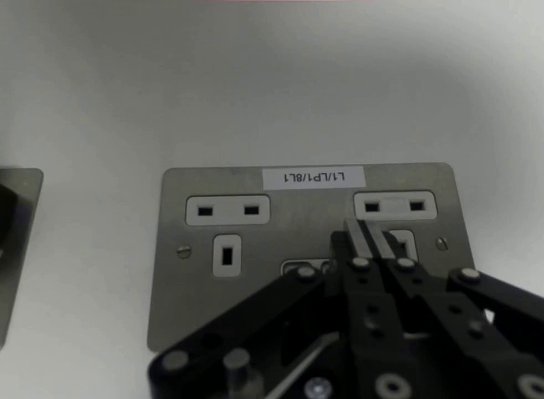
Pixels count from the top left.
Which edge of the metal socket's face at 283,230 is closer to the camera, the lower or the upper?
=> The lower edge.
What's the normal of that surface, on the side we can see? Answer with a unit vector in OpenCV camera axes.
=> [-0.02, -0.37, -0.93]
